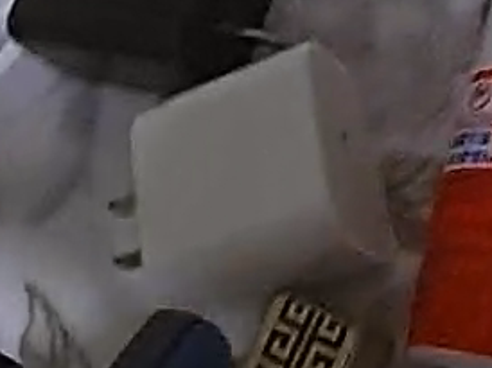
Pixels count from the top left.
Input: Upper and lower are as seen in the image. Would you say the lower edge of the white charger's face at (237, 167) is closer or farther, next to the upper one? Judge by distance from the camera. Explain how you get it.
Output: Normal (right, down, forward): (-0.53, -0.29, -0.80)
Result: Closer
